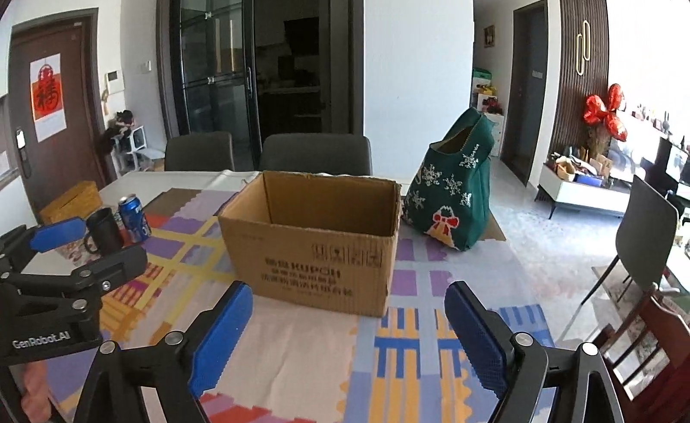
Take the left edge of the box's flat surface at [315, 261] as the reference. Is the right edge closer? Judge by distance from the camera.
Yes.
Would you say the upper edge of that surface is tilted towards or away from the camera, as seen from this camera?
Towards the camera.
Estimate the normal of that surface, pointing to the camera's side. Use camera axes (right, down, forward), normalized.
(-0.22, 0.53, -0.82)
